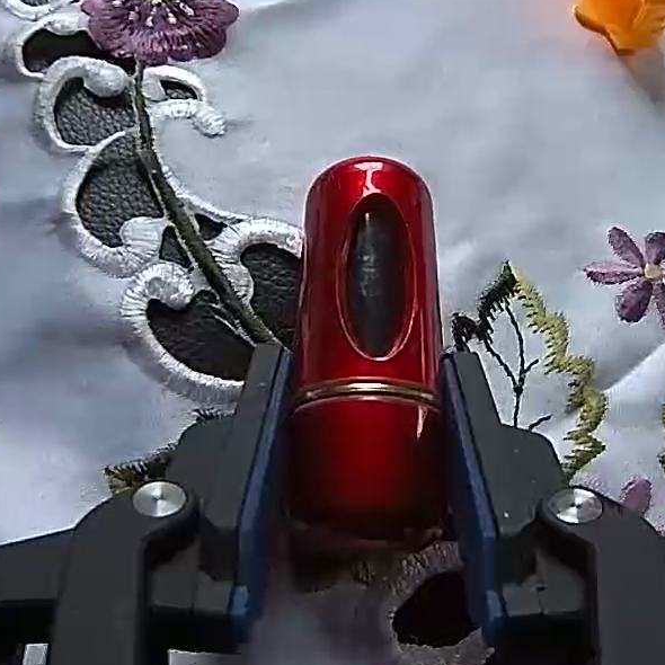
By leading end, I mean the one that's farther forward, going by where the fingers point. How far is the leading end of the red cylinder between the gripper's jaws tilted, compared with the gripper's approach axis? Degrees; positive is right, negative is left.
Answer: 0
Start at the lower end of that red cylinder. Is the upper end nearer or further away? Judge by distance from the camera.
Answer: further away
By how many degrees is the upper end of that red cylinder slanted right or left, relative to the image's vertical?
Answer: 0°
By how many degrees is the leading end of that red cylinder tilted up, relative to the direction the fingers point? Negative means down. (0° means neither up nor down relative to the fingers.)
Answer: 34
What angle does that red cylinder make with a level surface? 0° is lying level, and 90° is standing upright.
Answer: 4°
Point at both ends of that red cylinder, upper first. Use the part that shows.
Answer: (368, 158) and (370, 543)
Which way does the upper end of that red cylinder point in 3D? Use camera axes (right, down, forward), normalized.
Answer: [0.03, -0.88, 0.48]
